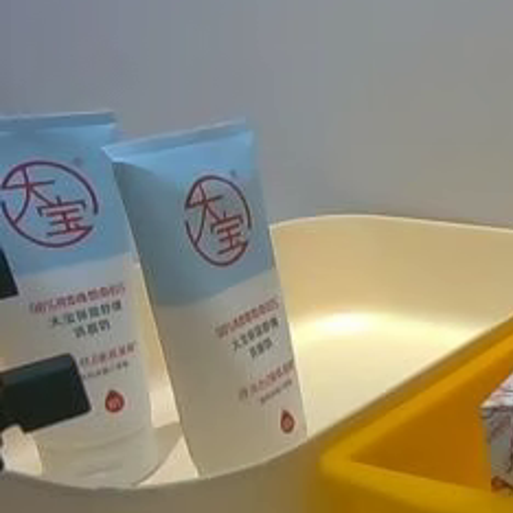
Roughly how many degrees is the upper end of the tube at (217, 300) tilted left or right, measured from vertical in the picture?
15° left
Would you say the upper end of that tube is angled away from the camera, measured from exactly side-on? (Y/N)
N
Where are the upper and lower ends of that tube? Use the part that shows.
(173, 128) and (259, 462)
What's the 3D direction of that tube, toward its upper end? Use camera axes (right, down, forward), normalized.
(-0.19, -0.97, -0.16)
